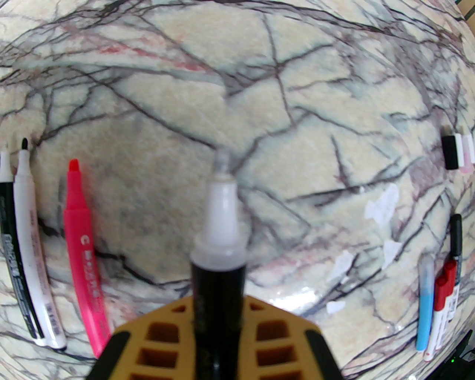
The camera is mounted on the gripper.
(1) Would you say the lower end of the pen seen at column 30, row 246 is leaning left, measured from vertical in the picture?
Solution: no
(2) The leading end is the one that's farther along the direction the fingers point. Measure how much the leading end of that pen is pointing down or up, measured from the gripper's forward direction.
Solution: up by 61 deg
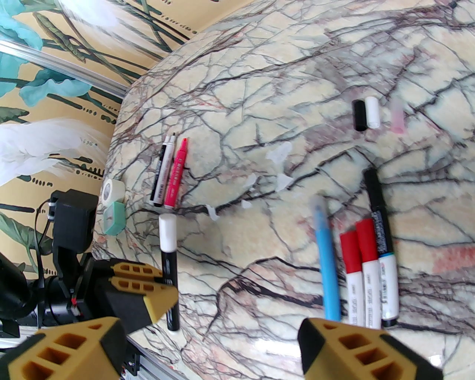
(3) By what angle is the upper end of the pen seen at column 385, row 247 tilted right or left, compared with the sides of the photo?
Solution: left by 8 deg
